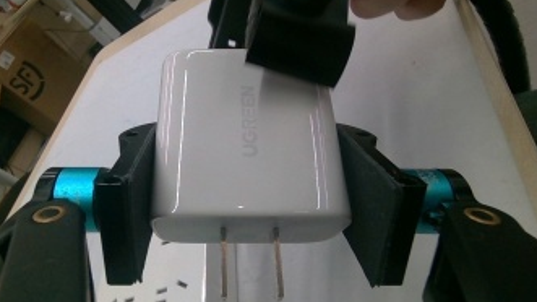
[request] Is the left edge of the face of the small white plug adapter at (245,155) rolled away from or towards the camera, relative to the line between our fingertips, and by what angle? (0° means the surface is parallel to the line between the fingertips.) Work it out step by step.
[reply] Normal (right, down, forward): (0.10, -0.44, -0.89)
Line between the fingertips: (0.99, 0.00, 0.16)
Result: away by 2 deg
